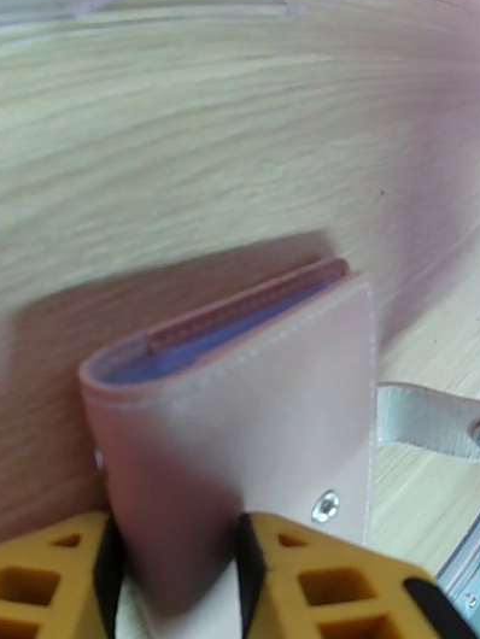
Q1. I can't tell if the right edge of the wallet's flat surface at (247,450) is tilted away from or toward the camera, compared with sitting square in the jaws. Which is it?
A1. Away from the camera

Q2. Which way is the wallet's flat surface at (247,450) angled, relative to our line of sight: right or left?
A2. Right

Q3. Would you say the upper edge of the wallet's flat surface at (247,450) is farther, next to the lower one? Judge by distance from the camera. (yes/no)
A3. No

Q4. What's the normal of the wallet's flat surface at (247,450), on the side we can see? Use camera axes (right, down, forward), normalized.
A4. (0.70, 0.15, -0.69)

